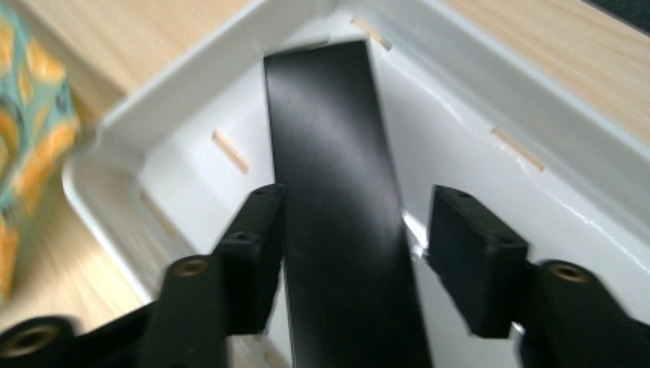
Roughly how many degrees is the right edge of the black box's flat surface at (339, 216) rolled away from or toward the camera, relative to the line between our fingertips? toward by 7 degrees
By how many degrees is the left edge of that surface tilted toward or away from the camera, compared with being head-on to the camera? away by 4 degrees
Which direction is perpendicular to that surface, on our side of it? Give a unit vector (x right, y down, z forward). x=-0.12, y=-0.20, z=-0.97
